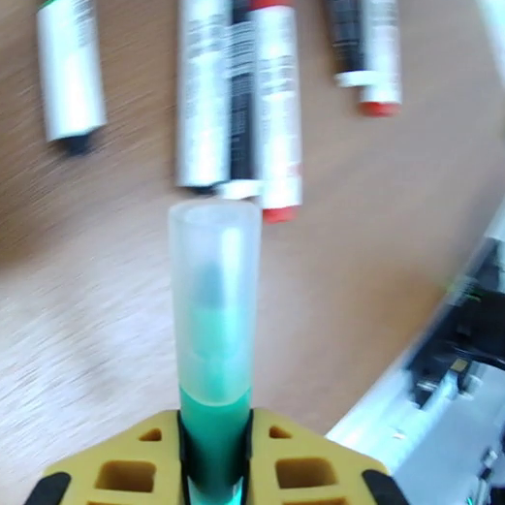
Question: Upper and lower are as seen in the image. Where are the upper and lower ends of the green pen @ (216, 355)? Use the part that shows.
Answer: (218, 200) and (214, 504)

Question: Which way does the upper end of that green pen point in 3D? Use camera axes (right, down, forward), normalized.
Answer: (0.04, -0.92, -0.38)

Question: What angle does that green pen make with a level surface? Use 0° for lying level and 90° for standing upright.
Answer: 12 degrees.

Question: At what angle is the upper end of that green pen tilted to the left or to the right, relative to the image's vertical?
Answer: Right by 1 degree.

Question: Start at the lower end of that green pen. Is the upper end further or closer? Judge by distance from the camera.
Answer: Closer.

